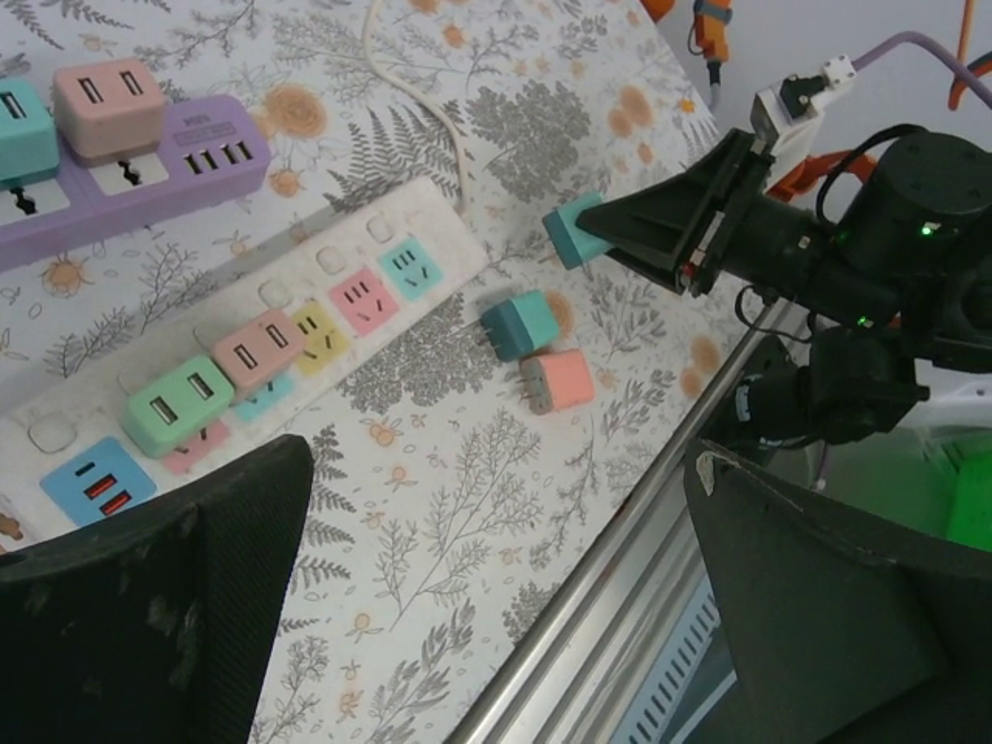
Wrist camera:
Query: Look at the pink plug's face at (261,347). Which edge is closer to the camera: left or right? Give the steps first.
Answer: Normal (right, down, forward): (0.53, -0.26, -0.81)
Result: the left edge
